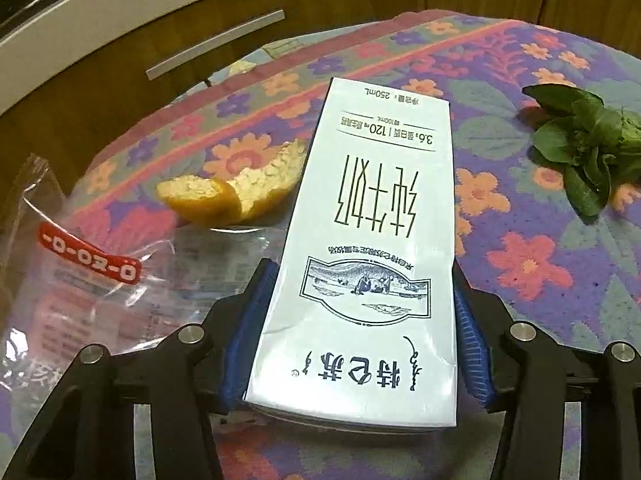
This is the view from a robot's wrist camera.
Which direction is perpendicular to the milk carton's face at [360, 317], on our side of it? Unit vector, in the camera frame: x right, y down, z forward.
(0.04, -0.53, -0.85)

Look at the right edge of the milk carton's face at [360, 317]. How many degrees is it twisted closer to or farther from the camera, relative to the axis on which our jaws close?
Farther from the camera by 7 degrees.

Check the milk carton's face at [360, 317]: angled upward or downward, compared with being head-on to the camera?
Upward.

